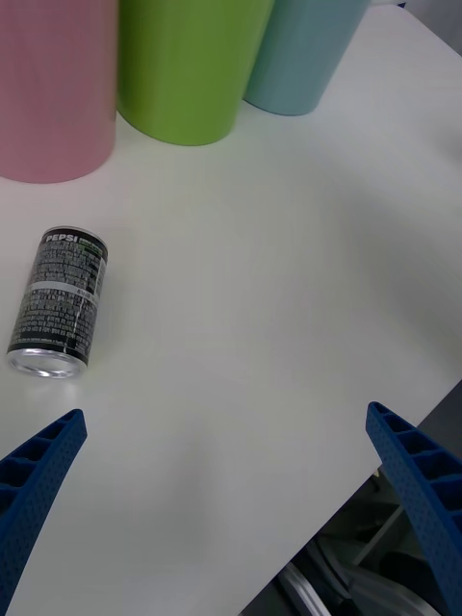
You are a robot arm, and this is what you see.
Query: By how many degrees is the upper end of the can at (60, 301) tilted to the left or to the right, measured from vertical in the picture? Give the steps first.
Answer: Ends: upper (76, 227); lower (43, 376)
Result: to the right by 13°
